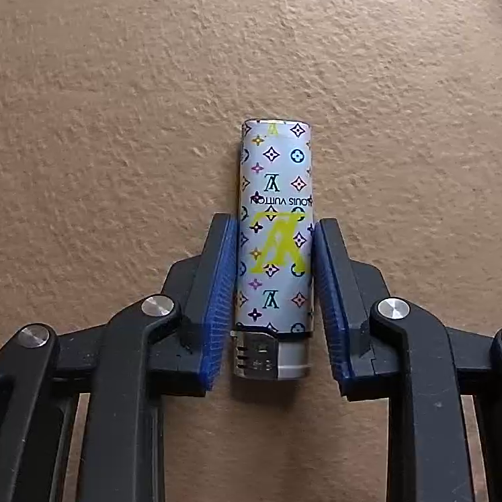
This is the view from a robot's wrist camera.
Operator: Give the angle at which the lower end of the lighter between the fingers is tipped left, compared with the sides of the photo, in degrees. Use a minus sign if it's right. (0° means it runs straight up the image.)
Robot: 2
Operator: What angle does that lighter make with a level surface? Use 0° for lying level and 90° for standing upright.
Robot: 2°
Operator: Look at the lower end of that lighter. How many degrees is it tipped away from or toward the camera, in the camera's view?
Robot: 7° toward
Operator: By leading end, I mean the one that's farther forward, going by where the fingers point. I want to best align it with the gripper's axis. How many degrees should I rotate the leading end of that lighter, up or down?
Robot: turn it 50° down
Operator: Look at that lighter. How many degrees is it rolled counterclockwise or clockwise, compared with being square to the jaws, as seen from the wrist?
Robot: 3° clockwise
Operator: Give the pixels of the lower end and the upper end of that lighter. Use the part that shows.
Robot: column 270, row 379 and column 279, row 119
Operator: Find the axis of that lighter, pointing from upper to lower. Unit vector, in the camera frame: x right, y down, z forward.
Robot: [-0.05, 0.99, -0.11]
